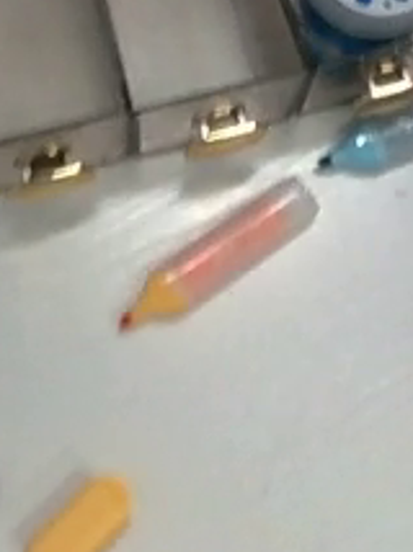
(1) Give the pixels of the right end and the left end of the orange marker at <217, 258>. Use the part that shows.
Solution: <310, 192> and <120, 327>
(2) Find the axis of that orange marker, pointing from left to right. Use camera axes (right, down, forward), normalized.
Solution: (0.81, -0.57, 0.15)
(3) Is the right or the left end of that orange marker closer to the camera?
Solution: the left end
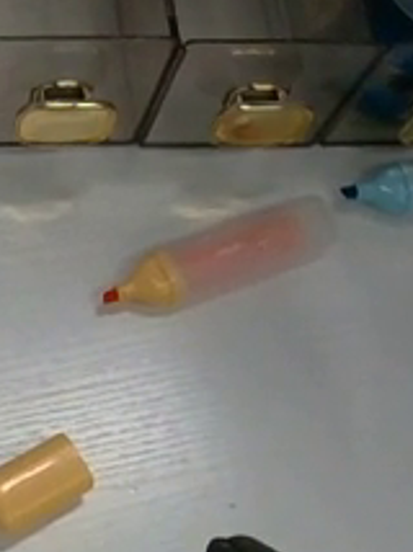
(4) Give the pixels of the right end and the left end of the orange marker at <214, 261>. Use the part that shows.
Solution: <334, 218> and <102, 302>
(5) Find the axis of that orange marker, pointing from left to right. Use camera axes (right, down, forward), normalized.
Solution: (0.84, -0.30, 0.46)
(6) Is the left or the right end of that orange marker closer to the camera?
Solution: the left end
